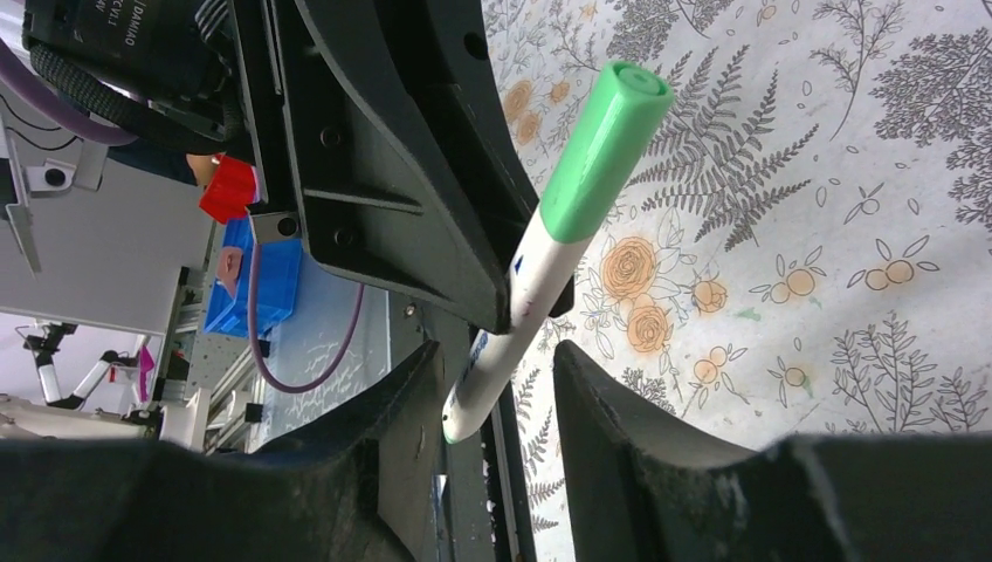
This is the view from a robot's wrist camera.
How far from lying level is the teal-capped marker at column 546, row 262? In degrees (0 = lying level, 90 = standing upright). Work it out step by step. Ends: upper column 645, row 69; lower column 452, row 443
Axis, lower to upper (right, down, forward): [0.30, -0.69, -0.66]
Up: [-0.75, -0.24, -0.61]
Result: 20 degrees.
